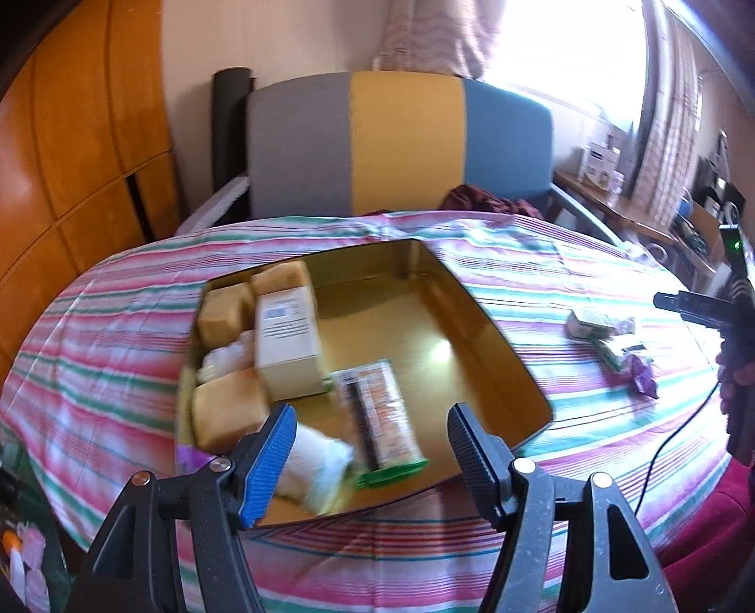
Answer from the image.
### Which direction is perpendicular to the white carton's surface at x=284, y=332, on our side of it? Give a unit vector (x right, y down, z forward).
[-0.01, -0.75, -0.66]

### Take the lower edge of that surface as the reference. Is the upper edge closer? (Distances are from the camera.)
no

